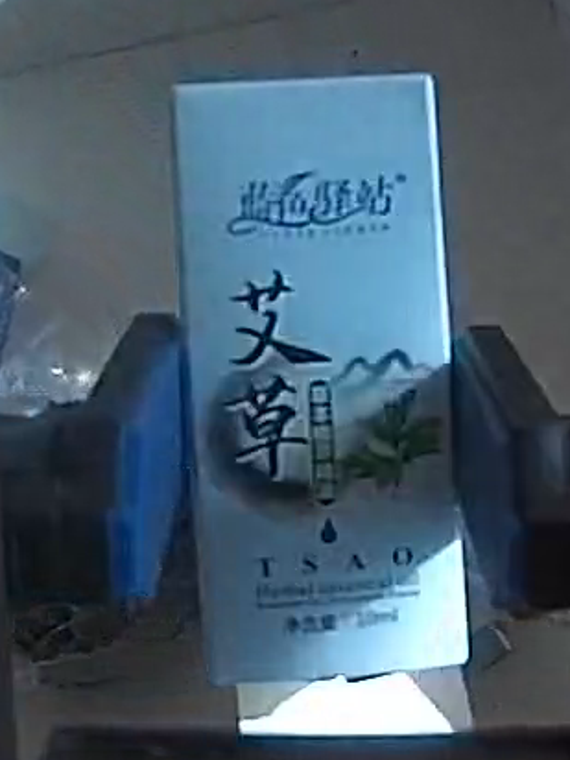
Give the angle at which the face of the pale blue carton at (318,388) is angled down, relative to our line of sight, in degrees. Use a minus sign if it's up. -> 2
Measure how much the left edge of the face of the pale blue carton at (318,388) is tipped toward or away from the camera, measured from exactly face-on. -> toward the camera by 1°
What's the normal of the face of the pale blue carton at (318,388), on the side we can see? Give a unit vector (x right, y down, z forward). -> (0.00, 0.03, -1.00)
